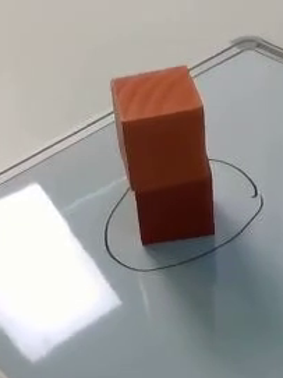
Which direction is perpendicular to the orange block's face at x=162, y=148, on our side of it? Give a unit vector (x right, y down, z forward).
x=0.12, y=0.61, z=-0.78
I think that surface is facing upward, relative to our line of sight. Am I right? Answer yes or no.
No
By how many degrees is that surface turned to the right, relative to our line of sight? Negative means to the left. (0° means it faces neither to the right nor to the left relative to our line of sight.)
10
